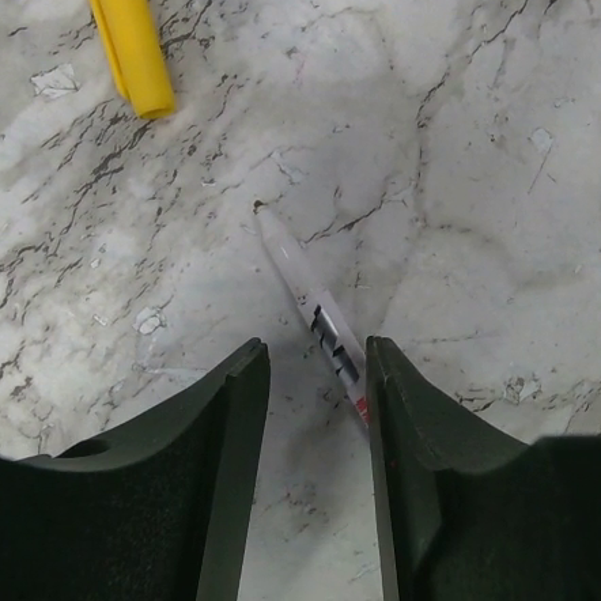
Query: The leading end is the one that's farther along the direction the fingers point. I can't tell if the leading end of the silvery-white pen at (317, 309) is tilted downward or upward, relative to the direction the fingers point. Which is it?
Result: Upward
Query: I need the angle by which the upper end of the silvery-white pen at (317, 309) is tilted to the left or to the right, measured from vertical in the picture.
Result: 29 degrees to the left
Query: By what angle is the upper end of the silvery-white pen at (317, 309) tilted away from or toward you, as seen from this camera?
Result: 7 degrees toward me
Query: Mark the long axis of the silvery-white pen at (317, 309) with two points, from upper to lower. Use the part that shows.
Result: (258, 201) and (377, 418)
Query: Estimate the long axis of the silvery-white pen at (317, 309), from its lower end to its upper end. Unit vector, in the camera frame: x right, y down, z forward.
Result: (-0.48, -0.87, -0.08)
